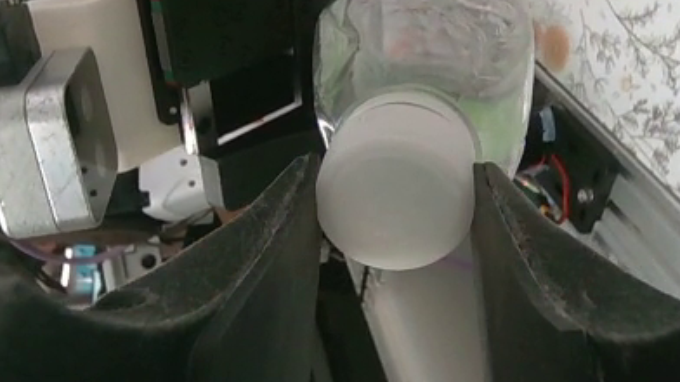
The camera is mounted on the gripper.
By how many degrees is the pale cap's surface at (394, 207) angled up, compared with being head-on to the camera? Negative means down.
-34
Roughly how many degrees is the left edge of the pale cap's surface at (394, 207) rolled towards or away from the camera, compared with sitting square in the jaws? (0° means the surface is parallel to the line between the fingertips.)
8° away
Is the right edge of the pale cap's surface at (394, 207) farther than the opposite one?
nope
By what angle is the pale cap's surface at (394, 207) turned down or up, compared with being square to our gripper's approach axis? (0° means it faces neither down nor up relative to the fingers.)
26° up
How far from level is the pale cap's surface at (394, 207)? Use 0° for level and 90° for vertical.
63°
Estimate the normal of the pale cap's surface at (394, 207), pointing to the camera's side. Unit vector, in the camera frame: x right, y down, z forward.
(-0.23, 0.53, -0.82)
